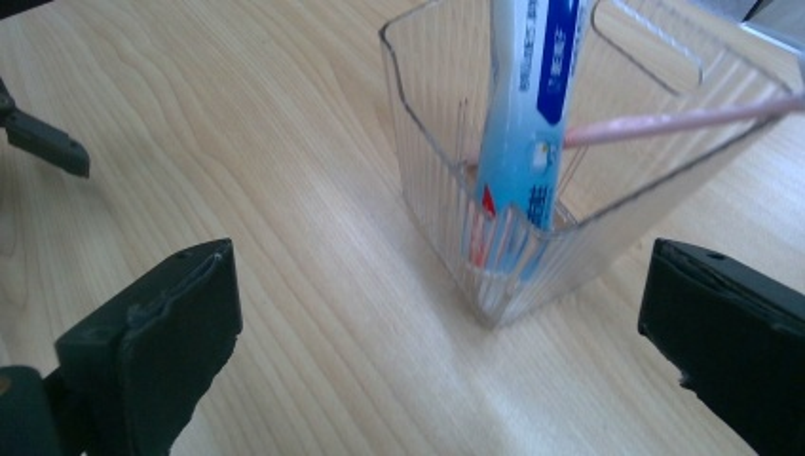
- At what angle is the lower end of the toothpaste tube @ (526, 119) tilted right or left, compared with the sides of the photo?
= left by 9 degrees
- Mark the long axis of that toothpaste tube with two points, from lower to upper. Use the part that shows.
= (509, 223) and (545, 0)
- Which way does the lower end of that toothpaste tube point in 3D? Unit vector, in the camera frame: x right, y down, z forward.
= [-0.07, 0.94, 0.33]
